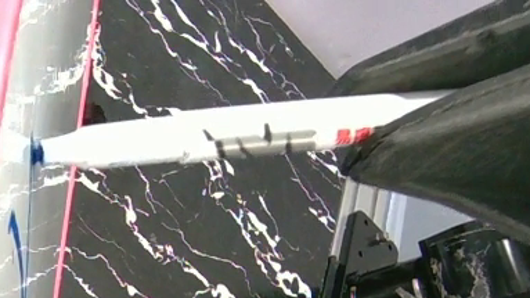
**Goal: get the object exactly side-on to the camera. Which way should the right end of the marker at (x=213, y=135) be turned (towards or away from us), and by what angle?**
Turn it 27 deg towards us

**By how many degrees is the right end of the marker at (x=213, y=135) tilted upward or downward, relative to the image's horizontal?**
6 deg up

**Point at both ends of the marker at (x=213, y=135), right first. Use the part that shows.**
(x=451, y=108) and (x=20, y=157)

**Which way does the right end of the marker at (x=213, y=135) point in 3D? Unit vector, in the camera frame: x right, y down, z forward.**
[0.87, -0.06, 0.48]

